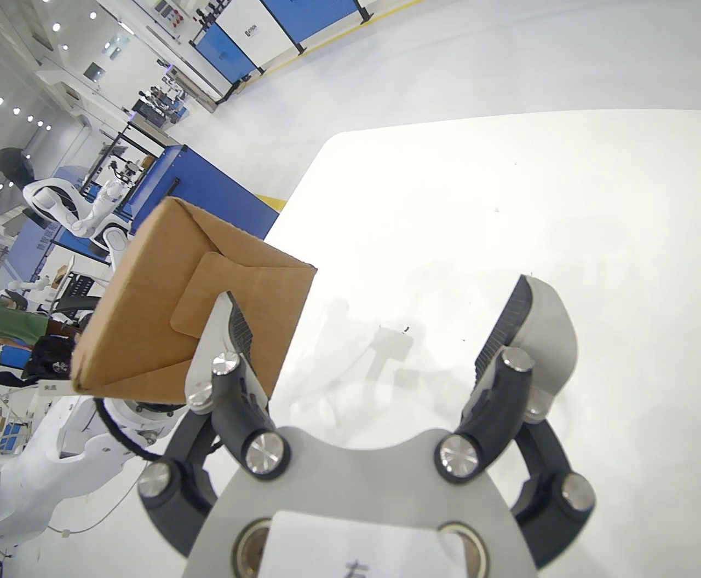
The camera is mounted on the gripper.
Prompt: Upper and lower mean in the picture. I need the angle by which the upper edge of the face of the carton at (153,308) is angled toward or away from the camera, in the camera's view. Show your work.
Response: Normal (right, down, forward): x=0.85, y=0.06, z=-0.52
Result: 7 degrees toward

